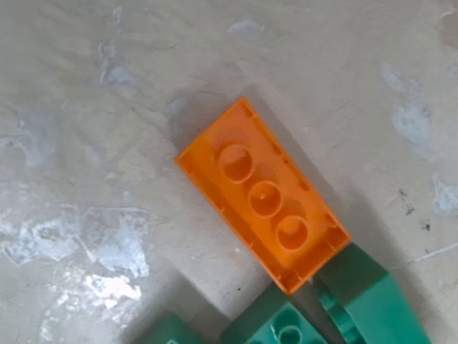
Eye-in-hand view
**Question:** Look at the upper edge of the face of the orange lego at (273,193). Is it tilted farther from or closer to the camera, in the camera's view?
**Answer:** closer to the camera

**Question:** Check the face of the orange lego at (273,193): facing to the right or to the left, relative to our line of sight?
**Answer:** to the right

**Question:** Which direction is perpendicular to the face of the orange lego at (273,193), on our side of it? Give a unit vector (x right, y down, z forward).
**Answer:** [0.14, 0.22, -0.97]

